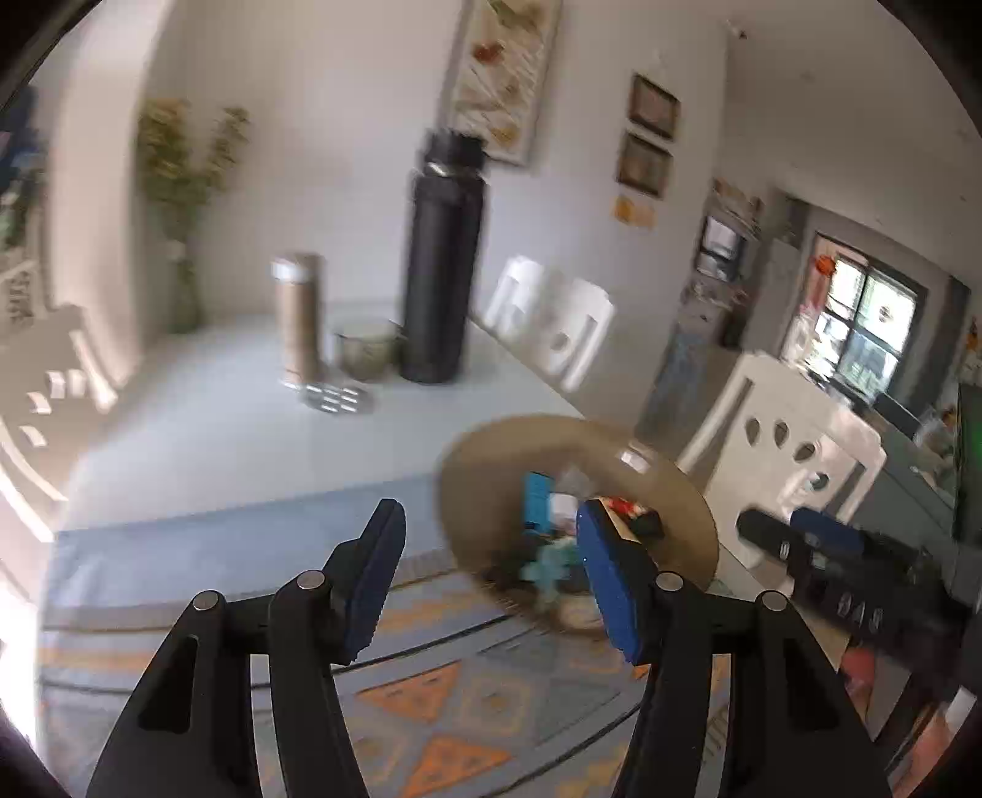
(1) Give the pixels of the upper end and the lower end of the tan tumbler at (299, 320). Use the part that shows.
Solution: (296, 253) and (305, 386)
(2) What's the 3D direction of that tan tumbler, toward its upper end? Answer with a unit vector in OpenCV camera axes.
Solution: x=0.13, y=-0.86, z=-0.49
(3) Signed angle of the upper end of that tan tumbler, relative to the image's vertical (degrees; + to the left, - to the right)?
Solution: 4
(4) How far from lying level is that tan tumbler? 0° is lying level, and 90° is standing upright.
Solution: 88 deg.
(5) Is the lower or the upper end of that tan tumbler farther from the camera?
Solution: Lower.
